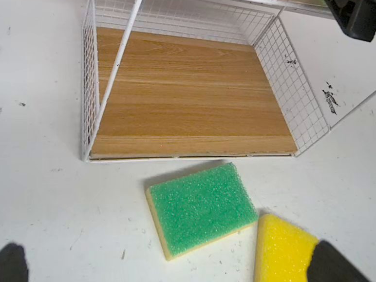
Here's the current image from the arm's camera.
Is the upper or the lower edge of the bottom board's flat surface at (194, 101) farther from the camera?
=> Upper
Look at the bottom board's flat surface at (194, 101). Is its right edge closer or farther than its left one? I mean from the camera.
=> Farther
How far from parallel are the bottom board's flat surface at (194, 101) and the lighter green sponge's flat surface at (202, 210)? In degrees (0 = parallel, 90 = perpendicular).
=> 2 degrees
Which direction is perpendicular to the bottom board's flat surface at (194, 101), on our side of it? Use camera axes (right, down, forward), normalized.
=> x=0.37, y=-0.47, z=-0.80
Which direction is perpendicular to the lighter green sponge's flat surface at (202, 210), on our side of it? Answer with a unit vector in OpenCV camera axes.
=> x=0.38, y=-0.44, z=-0.81
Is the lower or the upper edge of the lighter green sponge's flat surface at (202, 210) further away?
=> Upper
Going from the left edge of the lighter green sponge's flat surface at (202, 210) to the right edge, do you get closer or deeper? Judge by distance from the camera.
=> Deeper
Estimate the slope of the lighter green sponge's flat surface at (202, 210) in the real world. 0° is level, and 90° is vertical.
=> 1 degree
